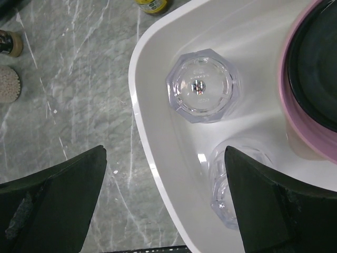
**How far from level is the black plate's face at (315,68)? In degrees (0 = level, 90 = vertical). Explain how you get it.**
Normal (right, down, forward): [-0.27, 0.11, -0.96]
Up: [-0.29, 0.14, -0.95]
Result: 2°

